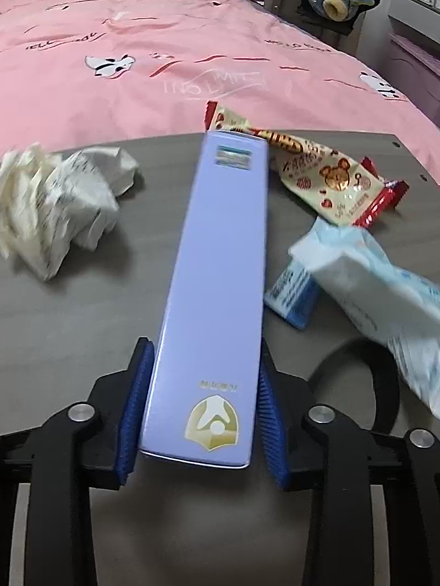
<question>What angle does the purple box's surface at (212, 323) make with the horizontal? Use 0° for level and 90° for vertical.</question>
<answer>1 degree</answer>
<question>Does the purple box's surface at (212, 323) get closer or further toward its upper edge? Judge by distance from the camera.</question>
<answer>further</answer>
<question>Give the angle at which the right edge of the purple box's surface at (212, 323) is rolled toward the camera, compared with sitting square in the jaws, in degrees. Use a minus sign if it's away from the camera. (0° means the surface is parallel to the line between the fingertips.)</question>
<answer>-4</answer>
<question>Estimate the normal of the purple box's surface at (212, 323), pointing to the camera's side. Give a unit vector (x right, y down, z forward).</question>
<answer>[0.14, -0.51, -0.85]</answer>
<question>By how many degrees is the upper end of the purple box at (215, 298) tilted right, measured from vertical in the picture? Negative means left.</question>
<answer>6</answer>
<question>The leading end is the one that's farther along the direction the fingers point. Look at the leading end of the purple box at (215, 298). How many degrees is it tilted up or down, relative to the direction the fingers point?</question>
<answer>40 degrees up</answer>
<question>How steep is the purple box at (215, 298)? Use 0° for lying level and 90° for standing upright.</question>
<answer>1 degree</answer>
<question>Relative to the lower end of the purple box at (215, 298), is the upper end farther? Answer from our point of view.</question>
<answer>yep</answer>
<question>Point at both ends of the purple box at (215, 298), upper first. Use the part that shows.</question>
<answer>(232, 132) and (195, 464)</answer>
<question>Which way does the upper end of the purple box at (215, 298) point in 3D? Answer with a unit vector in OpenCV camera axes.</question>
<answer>[0.09, -0.85, 0.52]</answer>
